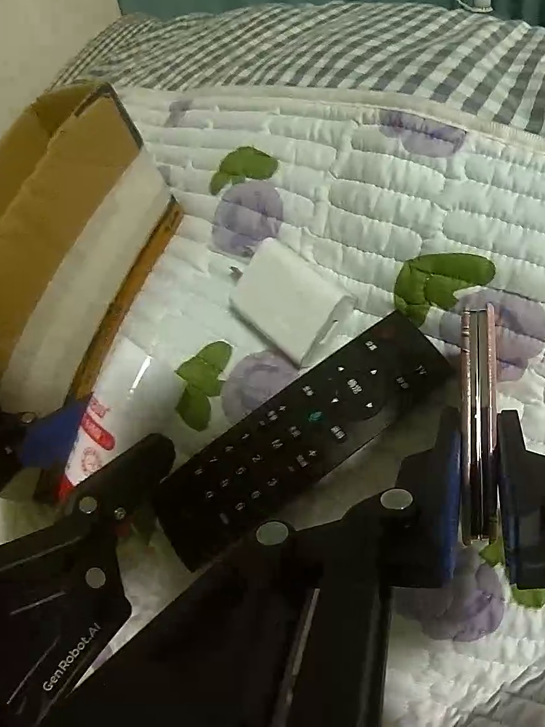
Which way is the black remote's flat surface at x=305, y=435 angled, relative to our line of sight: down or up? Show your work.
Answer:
Normal (right, down, forward): x=-0.36, y=-0.39, z=-0.85
Result: Up
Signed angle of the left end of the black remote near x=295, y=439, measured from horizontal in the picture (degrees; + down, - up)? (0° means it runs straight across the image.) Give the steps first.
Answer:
Ends: left x=166, y=540; right x=429, y=337
Result: 38
